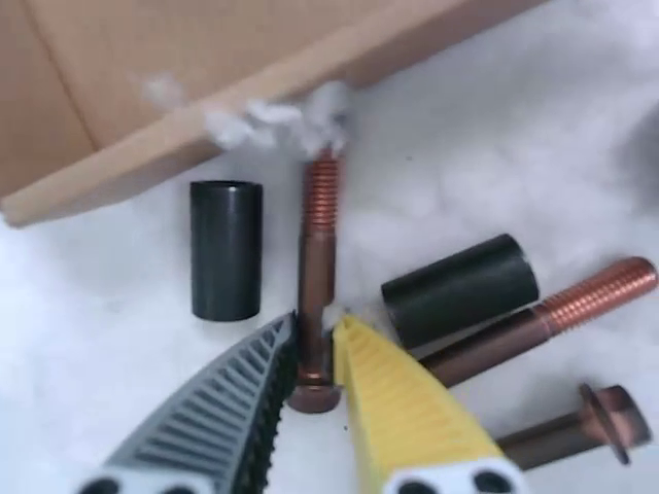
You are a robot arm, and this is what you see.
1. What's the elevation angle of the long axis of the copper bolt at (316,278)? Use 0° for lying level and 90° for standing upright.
10 deg
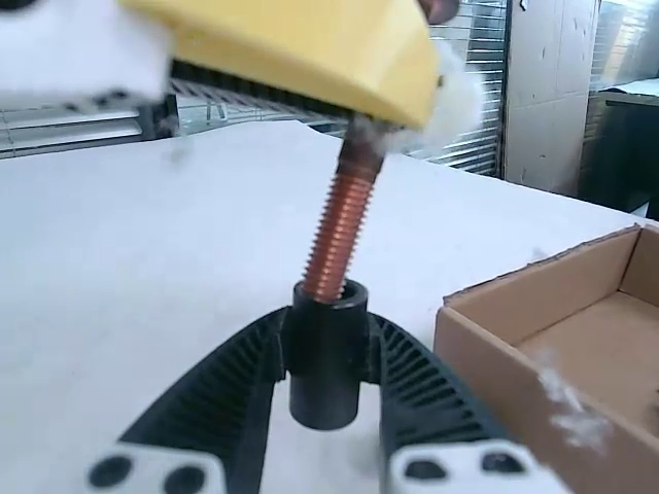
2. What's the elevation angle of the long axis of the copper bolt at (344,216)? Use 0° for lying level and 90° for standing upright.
75 deg
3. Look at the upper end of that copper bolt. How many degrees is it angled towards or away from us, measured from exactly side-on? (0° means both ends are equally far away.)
towards by 16 deg
